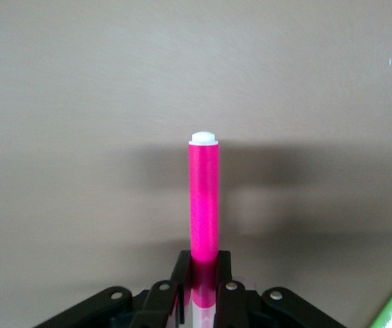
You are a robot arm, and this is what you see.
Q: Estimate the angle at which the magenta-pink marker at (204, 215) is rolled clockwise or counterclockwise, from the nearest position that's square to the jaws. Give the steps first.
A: Ends: lower (203, 308); upper (204, 132)
Axis, upper to lower (right, down, forward): x=0.00, y=0.98, z=0.22
Fingers: x=0.09, y=-0.08, z=0.99
Result: Clockwise by 2 degrees.
